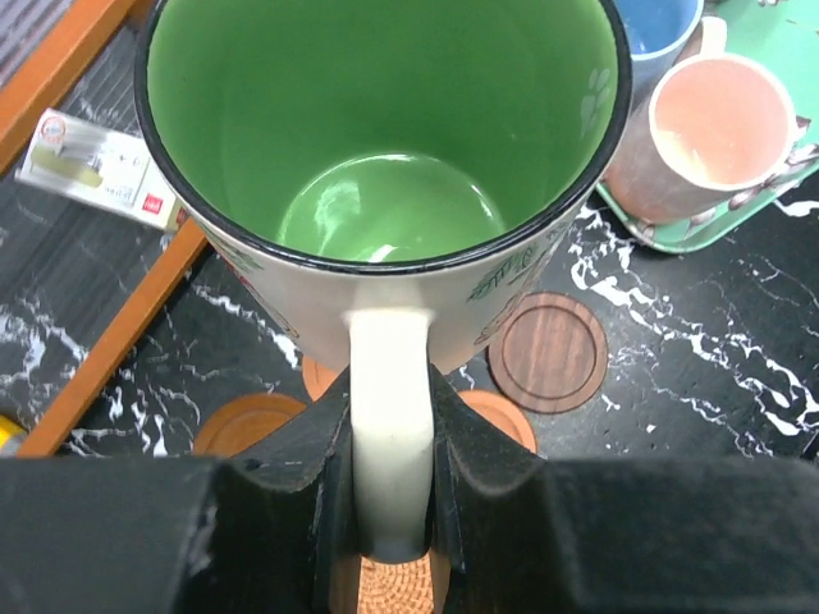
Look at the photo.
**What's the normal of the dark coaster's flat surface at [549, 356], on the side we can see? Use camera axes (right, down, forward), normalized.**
[-0.01, -0.14, -0.99]

